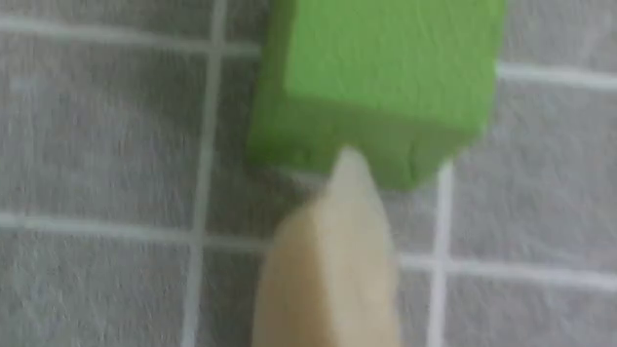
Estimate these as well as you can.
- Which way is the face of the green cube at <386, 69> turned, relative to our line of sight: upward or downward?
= upward
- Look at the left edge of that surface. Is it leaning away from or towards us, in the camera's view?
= towards us
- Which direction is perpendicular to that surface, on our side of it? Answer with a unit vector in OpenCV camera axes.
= (0.24, -0.32, -0.92)
